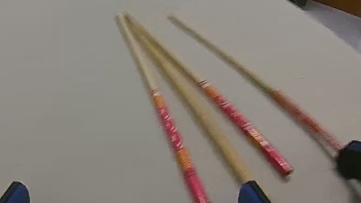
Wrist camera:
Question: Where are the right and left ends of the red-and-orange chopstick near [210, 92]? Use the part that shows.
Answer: [290, 173] and [125, 16]

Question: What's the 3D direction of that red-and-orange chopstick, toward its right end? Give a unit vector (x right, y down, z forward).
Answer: x=0.53, y=0.58, z=-0.62

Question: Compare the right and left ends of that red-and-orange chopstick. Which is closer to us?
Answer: right

